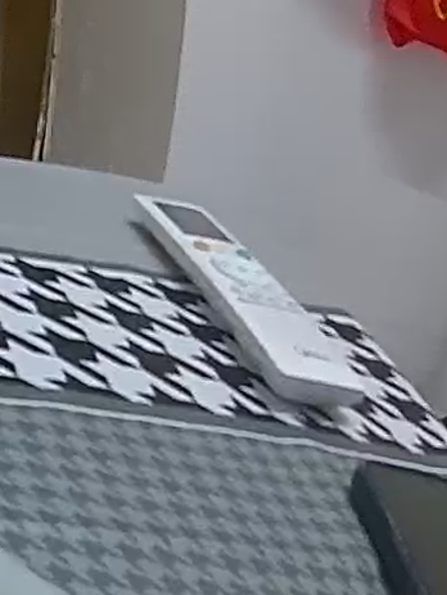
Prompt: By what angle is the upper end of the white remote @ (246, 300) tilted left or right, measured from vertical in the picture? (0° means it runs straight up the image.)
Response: Left by 39°

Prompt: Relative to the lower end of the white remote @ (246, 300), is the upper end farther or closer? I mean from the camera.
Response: Farther

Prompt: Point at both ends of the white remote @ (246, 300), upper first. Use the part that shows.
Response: (143, 184) and (337, 424)

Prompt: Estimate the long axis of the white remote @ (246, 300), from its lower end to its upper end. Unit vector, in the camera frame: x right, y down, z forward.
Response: x=-0.40, y=-0.46, z=0.79

